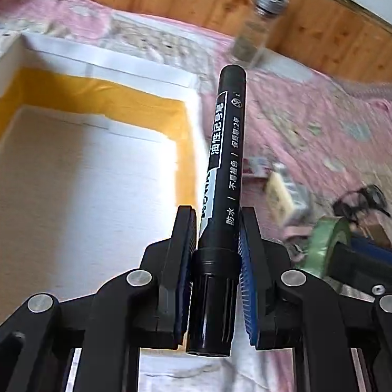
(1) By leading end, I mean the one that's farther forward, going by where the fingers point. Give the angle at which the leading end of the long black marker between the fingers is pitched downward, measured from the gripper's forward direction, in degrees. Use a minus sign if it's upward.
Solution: -34
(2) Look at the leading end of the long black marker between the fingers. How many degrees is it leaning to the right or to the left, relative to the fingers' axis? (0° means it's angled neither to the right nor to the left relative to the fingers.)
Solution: Right by 6°.
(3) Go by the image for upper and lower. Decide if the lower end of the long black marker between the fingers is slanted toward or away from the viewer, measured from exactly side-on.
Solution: Toward.
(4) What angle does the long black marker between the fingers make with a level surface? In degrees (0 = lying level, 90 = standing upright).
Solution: 9°.
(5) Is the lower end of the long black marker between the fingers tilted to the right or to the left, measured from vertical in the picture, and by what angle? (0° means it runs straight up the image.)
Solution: Left by 4°.
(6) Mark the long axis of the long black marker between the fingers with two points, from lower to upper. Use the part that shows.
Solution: (210, 355) and (232, 64)
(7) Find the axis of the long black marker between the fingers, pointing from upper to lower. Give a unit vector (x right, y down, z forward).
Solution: [-0.11, 0.86, -0.49]
